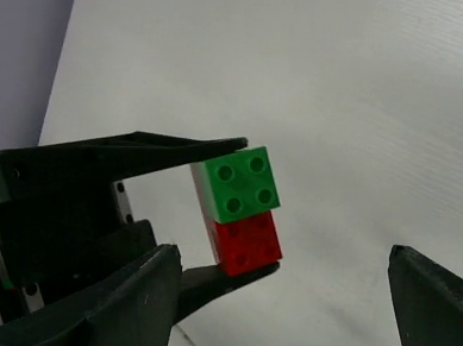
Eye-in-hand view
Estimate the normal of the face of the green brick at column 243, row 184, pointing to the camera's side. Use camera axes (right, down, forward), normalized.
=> (0.14, 0.02, -0.99)
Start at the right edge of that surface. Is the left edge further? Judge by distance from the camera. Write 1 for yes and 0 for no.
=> 0
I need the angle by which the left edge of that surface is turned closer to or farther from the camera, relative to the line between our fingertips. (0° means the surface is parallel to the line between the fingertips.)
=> 16° closer to the camera
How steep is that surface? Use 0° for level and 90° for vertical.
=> 54°
